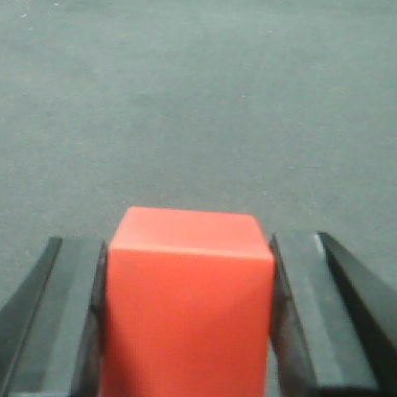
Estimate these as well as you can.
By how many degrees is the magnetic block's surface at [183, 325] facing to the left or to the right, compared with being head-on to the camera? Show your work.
Normal (right, down, forward): x=0.03, y=0.33, z=-0.94
Result: 0 deg
